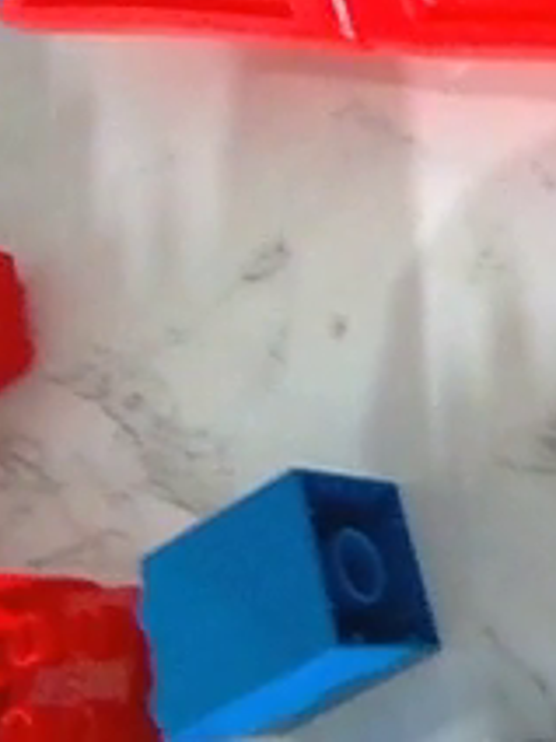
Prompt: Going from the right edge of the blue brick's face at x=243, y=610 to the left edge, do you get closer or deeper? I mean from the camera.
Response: Deeper

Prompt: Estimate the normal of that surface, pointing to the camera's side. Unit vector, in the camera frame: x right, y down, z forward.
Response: x=-0.65, y=-0.17, z=-0.74

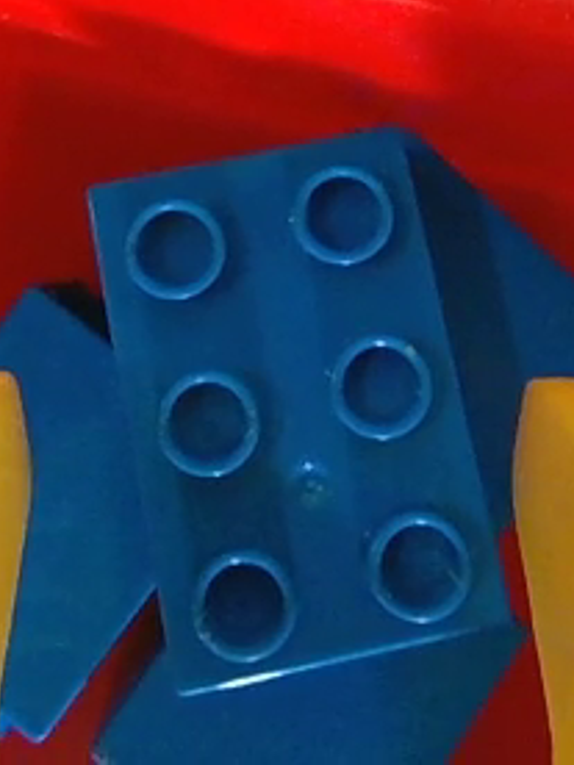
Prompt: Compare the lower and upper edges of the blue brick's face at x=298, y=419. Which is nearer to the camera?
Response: Upper

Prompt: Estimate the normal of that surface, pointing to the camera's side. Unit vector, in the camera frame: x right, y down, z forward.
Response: x=-0.01, y=0.11, z=-0.99

